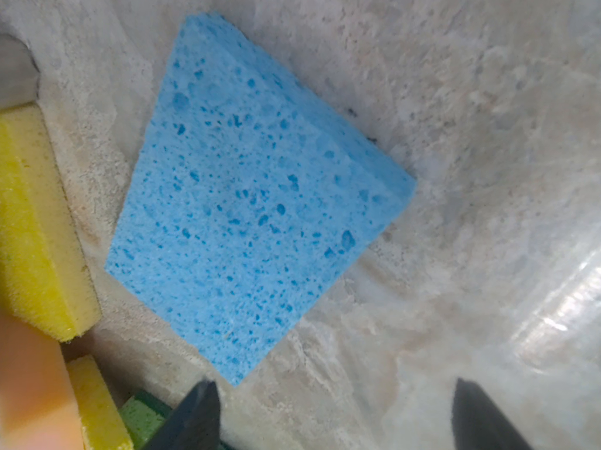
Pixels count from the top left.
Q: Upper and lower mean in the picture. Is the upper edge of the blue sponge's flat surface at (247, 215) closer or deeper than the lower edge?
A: closer
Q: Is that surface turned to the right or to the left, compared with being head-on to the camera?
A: left
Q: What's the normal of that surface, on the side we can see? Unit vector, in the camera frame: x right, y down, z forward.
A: (-0.45, 0.52, -0.72)
